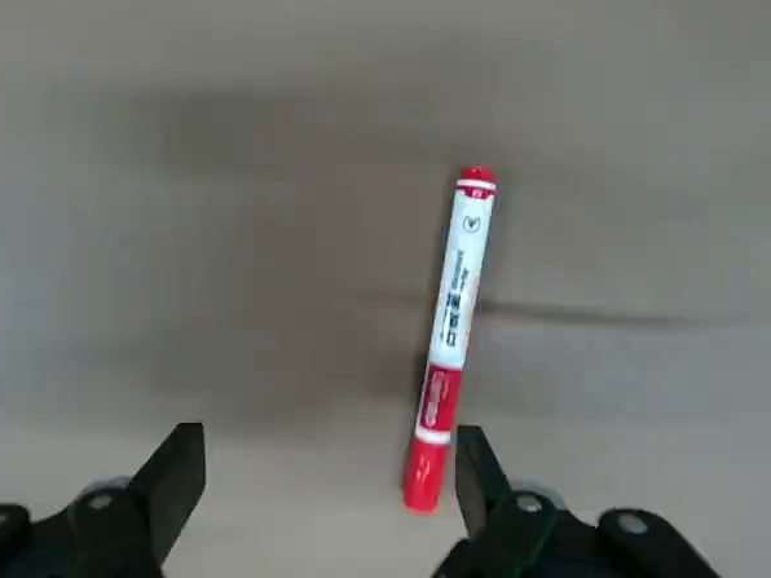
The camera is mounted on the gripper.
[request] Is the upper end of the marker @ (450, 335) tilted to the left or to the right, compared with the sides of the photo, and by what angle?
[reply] 10° to the right
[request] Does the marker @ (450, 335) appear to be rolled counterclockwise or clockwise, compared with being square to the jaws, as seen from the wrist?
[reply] clockwise
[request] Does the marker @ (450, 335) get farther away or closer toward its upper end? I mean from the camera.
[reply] closer
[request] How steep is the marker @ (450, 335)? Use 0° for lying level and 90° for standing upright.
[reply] 5°
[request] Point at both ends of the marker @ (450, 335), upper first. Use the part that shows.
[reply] (479, 167) and (420, 511)
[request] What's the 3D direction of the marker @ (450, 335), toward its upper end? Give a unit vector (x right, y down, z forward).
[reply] x=0.14, y=-0.98, z=-0.17
